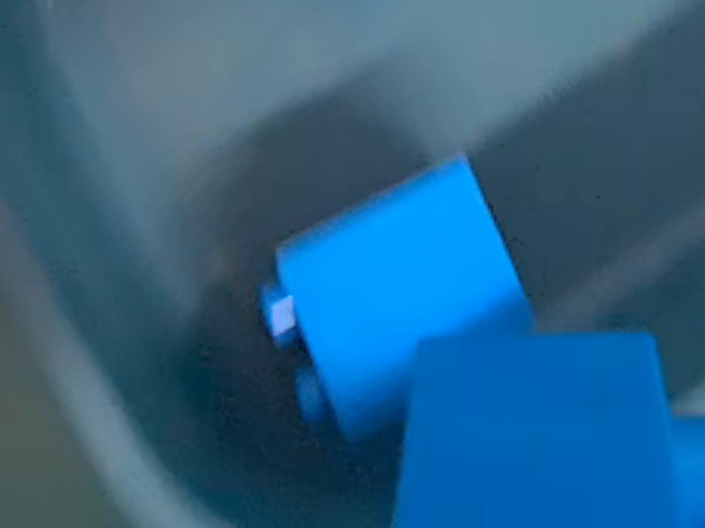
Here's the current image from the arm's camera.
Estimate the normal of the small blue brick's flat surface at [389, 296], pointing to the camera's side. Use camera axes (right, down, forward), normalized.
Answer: [0.00, -0.02, -1.00]
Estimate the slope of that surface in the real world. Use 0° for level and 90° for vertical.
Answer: 5°
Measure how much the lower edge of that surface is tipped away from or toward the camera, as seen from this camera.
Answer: 0°
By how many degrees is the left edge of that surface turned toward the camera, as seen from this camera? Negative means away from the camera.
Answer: 2
